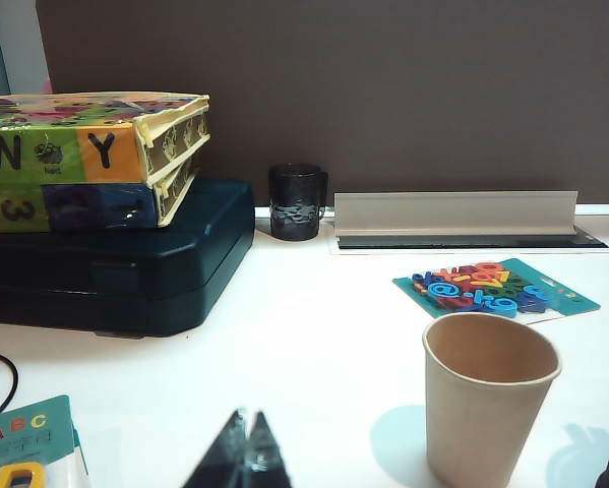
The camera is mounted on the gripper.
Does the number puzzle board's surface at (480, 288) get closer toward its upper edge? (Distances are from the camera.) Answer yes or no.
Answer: no
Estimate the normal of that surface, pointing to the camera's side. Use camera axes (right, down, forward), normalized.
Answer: (0.00, -0.92, -0.38)
